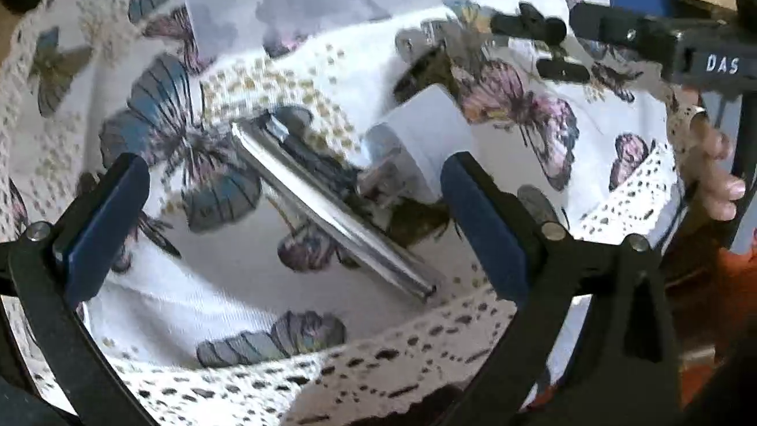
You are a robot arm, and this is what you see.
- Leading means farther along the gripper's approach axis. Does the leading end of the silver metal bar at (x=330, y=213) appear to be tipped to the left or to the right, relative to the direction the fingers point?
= To the left
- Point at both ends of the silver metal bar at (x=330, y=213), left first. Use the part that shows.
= (x=232, y=122) and (x=433, y=295)
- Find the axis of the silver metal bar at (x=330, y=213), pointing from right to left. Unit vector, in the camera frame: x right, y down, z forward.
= (-0.77, -0.64, -0.01)
